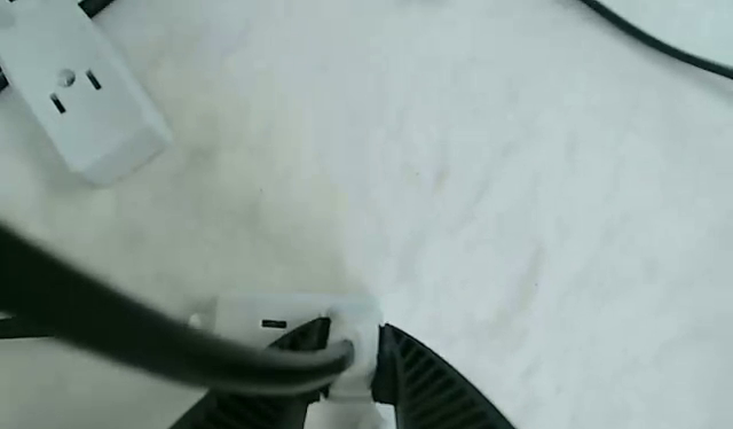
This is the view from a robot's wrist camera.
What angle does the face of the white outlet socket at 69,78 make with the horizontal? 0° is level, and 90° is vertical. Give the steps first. Normal (right, down, forward): [0.03, -0.29, -0.96]
Up: [0.06, -0.23, -0.97]
Result: 4°.
